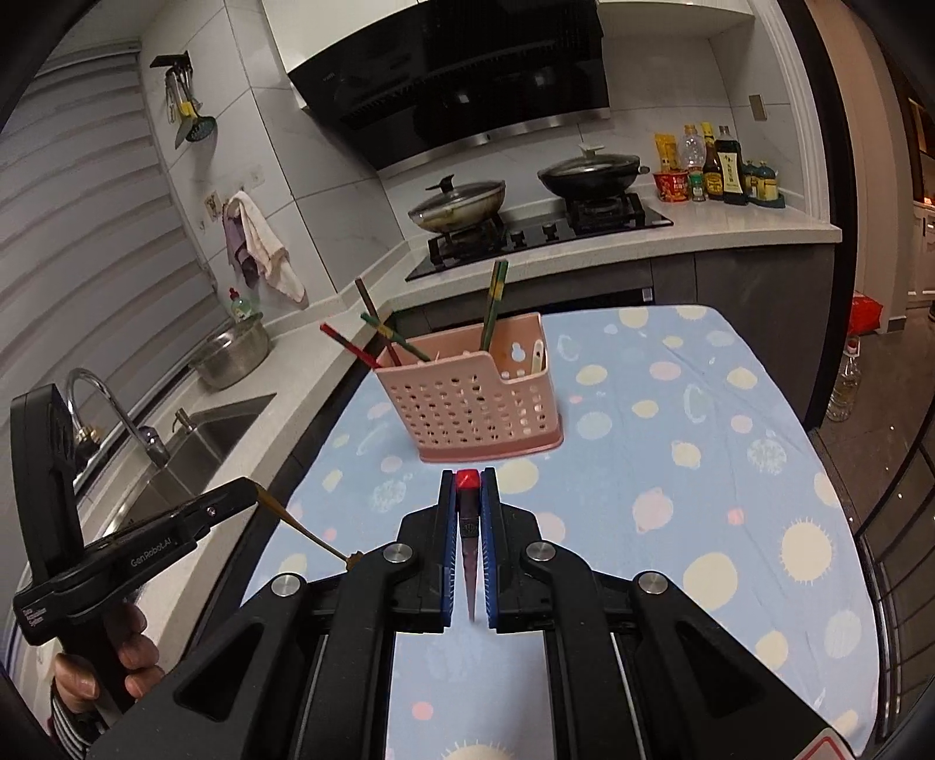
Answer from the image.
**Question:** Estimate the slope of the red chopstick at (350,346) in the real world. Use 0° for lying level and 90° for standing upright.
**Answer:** 66 degrees

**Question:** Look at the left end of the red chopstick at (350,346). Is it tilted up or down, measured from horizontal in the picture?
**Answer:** Up

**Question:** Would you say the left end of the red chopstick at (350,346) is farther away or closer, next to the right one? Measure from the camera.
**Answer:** Closer

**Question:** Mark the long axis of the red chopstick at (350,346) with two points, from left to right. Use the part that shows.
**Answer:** (320,324) and (380,368)

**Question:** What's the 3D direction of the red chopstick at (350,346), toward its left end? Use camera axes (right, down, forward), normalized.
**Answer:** (-0.61, -0.52, -0.59)

